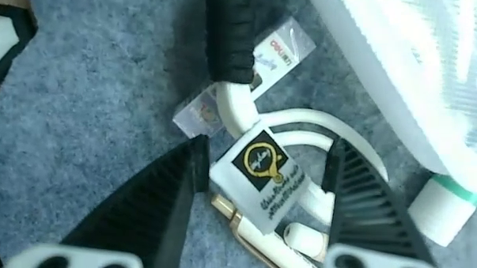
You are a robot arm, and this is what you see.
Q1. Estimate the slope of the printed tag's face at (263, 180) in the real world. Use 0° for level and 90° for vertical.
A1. 21°

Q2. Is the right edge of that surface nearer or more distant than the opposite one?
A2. More distant

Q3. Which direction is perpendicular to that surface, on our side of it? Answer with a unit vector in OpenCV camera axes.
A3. (0.30, 0.04, -0.95)

